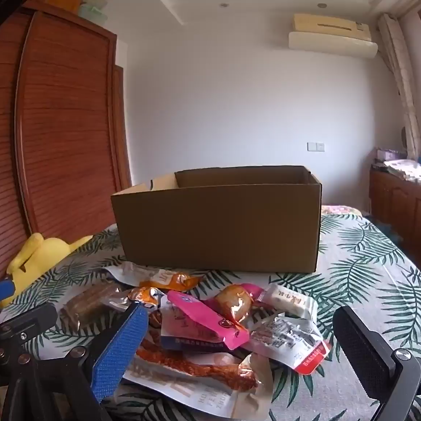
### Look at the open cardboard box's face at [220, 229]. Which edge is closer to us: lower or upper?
upper

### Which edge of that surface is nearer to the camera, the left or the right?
right

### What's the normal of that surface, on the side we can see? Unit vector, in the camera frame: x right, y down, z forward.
[-0.29, 0.34, -0.90]

